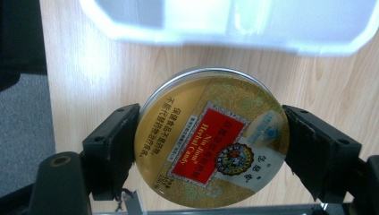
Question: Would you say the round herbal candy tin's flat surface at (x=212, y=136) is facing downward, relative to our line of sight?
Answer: Yes

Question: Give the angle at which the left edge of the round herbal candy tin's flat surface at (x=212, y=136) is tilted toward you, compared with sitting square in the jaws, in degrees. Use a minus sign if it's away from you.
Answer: 2

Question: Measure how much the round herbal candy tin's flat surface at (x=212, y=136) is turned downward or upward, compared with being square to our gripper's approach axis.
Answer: 1 degree down

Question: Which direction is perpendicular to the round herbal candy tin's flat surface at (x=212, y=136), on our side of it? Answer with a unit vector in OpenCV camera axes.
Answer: (0.04, 0.33, -0.94)

